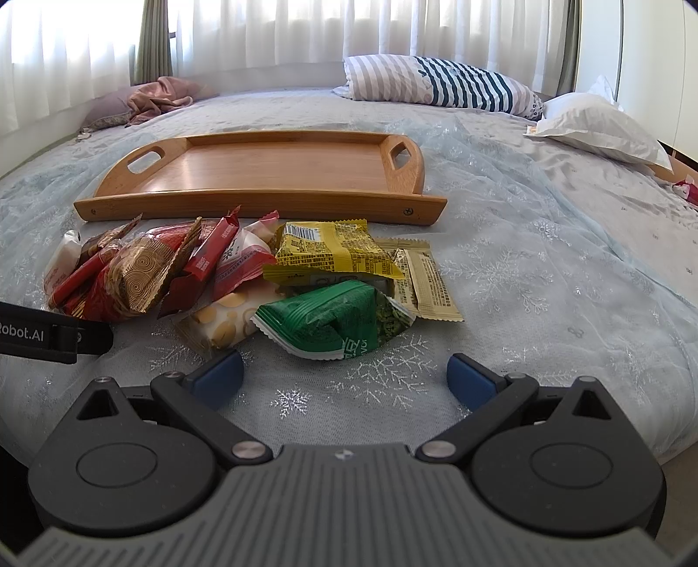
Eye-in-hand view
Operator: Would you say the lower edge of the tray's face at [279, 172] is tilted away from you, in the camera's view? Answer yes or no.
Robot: No.
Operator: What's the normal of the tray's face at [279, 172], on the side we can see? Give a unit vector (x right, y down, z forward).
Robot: x=0.03, y=-0.80, z=-0.60
